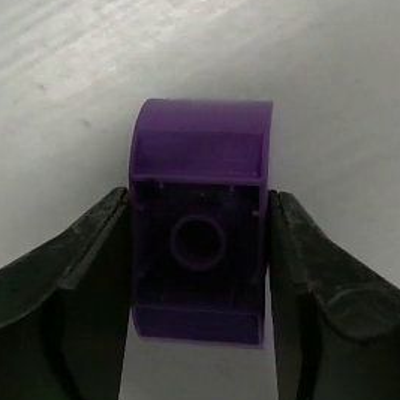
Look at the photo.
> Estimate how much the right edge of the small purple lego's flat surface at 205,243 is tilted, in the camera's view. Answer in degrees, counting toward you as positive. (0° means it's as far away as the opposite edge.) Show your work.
Normal (right, down, forward): (-0.10, 0.21, -0.97)
Result: 5
